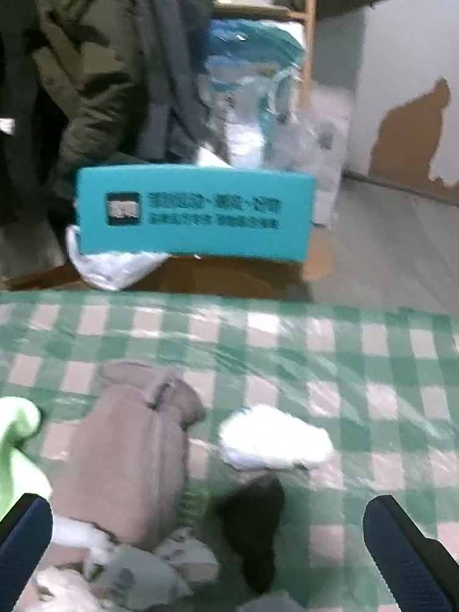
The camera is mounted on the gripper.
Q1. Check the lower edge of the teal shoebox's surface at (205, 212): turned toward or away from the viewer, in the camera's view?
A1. away

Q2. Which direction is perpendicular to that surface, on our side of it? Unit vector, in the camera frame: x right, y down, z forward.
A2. x=0.01, y=0.42, z=-0.91

